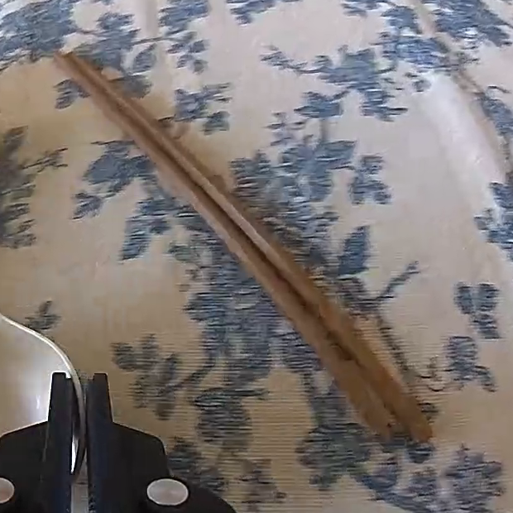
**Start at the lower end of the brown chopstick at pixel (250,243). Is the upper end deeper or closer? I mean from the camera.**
Deeper

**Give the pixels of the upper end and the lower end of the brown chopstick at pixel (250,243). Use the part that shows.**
(61,54) and (418,448)

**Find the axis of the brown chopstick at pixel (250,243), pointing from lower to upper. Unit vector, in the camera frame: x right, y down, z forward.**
x=-0.63, y=-0.68, z=0.37

